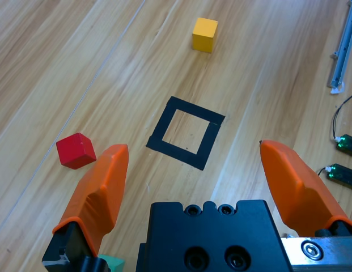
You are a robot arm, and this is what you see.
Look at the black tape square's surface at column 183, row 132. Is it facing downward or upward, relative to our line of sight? upward
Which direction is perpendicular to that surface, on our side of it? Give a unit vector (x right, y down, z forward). (-0.09, -0.33, -0.94)
